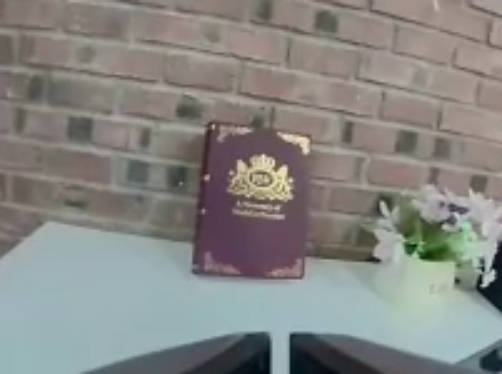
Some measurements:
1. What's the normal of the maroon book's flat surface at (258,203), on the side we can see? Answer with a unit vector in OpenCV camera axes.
(0.21, -0.13, -0.97)
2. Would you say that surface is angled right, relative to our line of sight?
yes
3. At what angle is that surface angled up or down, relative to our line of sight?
5° up
